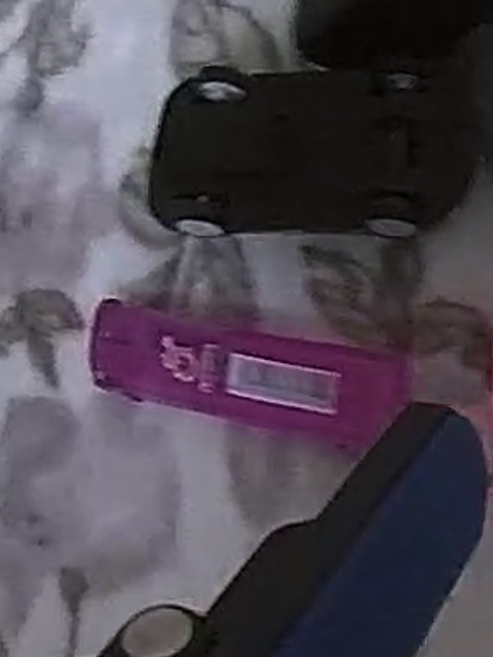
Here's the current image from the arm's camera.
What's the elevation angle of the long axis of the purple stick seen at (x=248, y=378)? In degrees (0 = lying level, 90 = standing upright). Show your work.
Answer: Ends: right (x=411, y=410); left (x=88, y=339)
Axis, left to right (right, down, forward): [0.85, 0.13, -0.52]
Up: [-0.53, -0.20, -0.83]
Result: 3°
